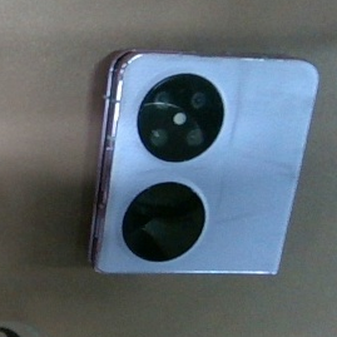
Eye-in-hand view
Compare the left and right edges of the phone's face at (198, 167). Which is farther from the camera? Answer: The right edge
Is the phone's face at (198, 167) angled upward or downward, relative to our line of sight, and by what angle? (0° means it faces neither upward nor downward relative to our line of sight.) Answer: Downward by 18 degrees
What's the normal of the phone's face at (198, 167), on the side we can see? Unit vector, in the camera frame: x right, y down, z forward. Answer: x=0.49, y=0.27, z=-0.83
